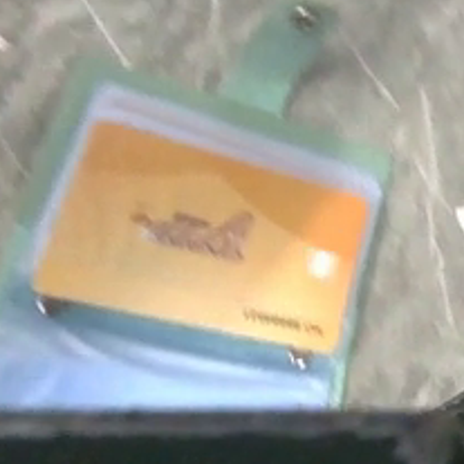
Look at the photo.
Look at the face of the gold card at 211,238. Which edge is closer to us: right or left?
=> Left
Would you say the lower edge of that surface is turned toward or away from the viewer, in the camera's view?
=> Toward
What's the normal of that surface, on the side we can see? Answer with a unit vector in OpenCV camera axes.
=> (0.25, -0.24, -0.94)
